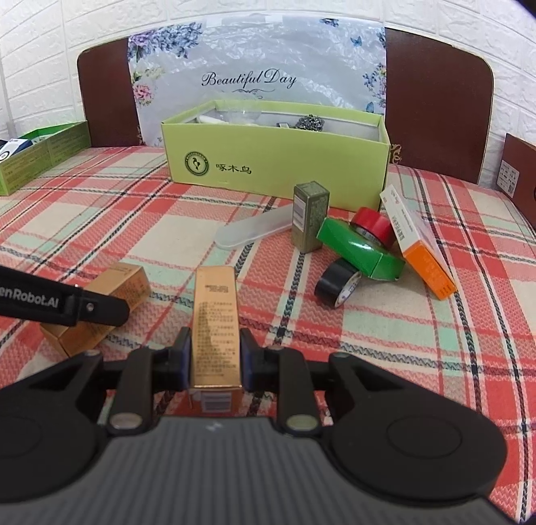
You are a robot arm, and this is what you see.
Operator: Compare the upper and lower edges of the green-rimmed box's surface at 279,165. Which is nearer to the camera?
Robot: the upper edge
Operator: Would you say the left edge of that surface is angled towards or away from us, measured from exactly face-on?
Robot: away from us
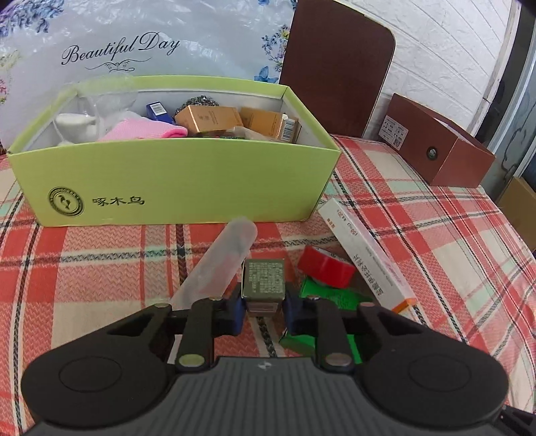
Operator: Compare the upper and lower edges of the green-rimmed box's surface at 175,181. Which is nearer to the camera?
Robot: the upper edge
